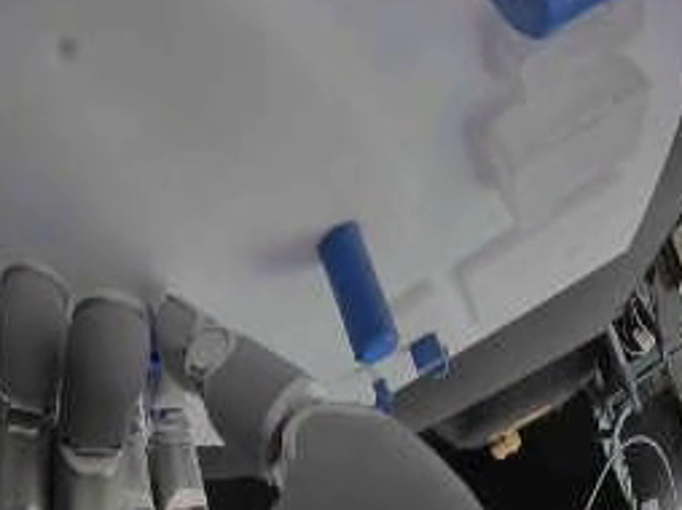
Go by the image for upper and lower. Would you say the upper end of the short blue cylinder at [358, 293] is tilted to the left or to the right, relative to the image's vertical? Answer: Left
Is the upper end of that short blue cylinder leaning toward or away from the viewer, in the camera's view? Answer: Away
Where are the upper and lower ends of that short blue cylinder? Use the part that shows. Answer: [333, 228] and [381, 358]
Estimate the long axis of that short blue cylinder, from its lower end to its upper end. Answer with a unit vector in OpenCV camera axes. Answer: x=-0.34, y=-0.73, z=0.59
